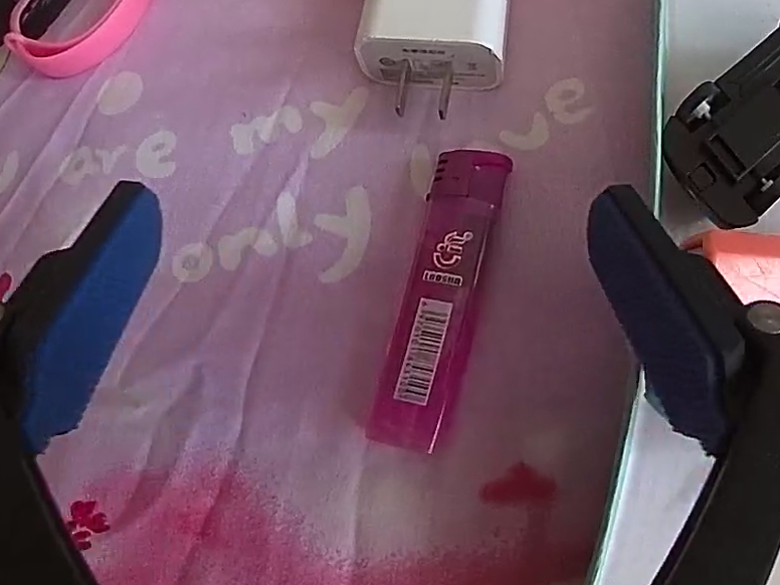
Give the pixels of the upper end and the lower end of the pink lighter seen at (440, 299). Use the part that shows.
(474, 148) and (399, 447)
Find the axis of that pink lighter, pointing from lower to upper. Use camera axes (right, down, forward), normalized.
[0.25, -0.96, 0.12]
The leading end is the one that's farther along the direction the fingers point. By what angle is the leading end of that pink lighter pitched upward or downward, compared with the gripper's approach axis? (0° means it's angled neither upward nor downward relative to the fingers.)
Up by 43°
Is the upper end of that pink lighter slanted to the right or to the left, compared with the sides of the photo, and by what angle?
Right by 14°
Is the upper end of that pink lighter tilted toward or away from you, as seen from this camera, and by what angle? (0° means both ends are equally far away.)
Away by 8°
